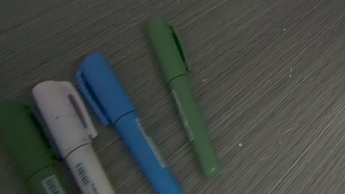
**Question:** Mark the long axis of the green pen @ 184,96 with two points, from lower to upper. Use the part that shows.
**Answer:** 212,176 and 156,18

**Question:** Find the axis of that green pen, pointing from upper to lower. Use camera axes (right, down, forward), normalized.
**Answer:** (0.36, 0.84, -0.40)

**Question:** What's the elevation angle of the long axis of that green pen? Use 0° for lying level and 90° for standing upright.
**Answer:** 2 degrees

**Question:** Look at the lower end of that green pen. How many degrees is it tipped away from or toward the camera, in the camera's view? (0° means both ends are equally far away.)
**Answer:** 24 degrees toward the camera

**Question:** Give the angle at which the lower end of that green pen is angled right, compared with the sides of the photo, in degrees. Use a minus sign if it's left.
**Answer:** 19

